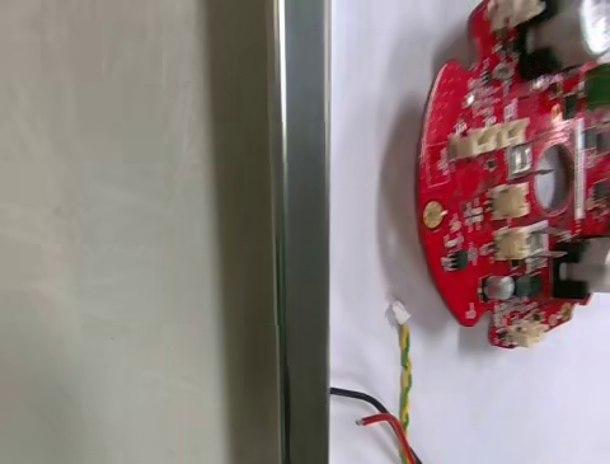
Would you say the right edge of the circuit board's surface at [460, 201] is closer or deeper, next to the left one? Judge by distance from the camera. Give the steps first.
Normal (right, down, forward): x=0.32, y=-0.01, z=-0.95
Result: Deeper.
